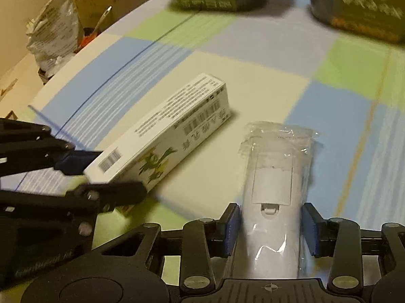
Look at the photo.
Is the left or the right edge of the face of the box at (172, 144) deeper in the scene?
Right.
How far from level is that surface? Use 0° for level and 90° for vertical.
86°.
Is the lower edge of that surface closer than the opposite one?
No.
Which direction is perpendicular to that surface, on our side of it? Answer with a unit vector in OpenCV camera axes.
[0.65, 0.48, -0.58]
